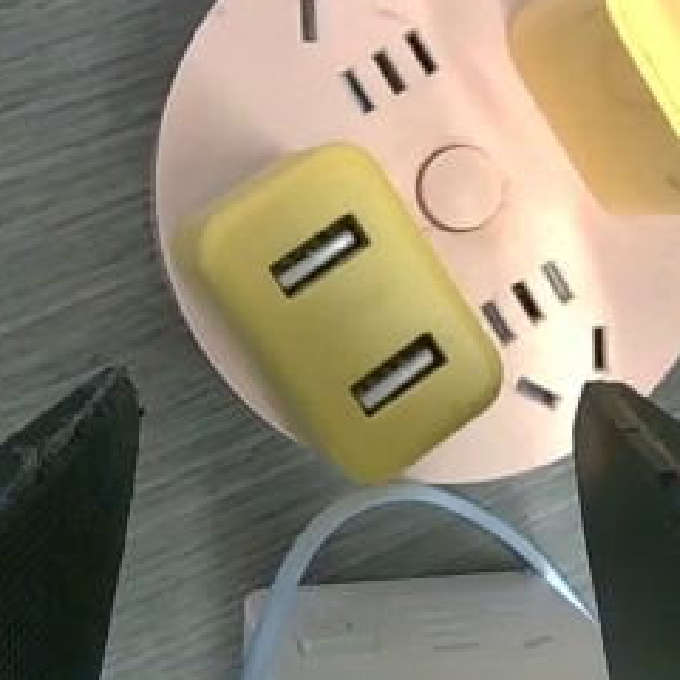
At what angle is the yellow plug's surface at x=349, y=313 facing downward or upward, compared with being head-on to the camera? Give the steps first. Normal (right, down, forward): [0.12, 0.12, -0.99]
Result: 6 deg downward.
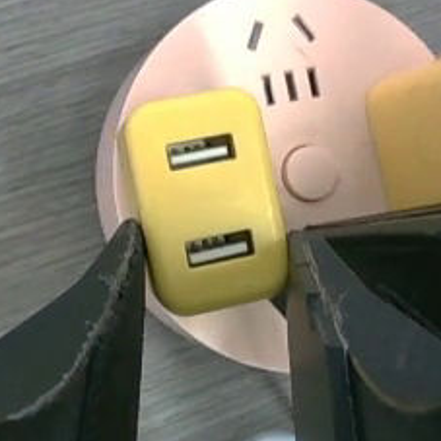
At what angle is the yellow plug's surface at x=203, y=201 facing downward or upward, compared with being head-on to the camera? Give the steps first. Normal (right, down, forward): [0.16, 0.02, -0.99]
Result: 0 deg.
